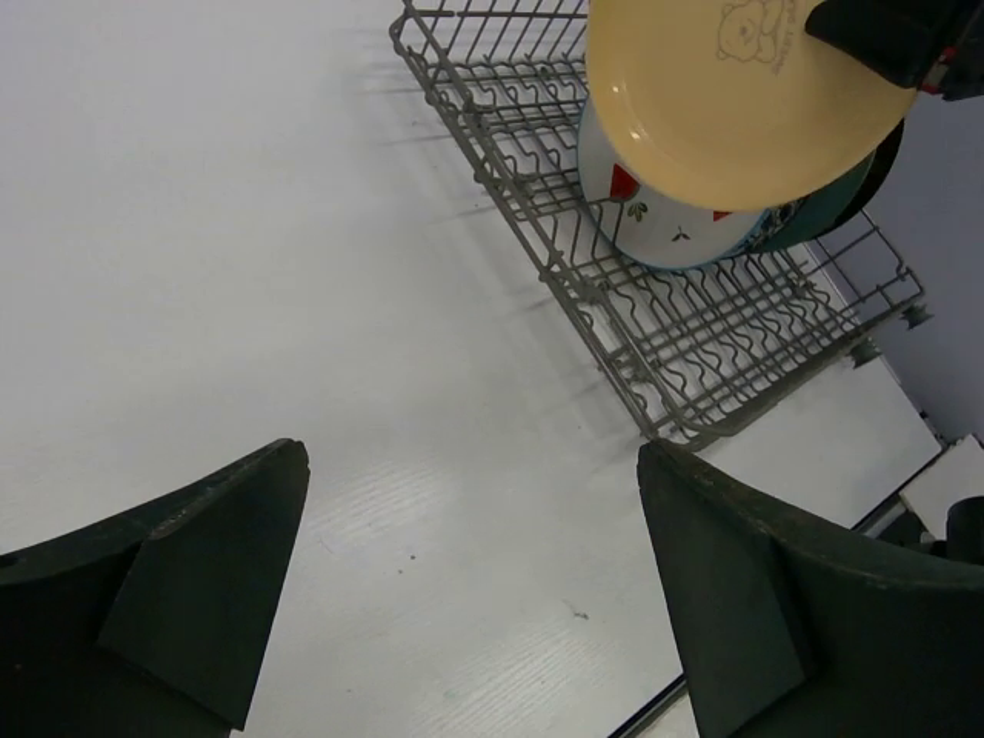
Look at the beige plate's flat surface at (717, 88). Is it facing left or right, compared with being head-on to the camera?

left

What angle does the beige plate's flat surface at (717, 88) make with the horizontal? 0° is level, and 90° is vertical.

77°

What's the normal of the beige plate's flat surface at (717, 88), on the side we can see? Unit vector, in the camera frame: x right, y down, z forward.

(-0.60, 0.32, -0.74)

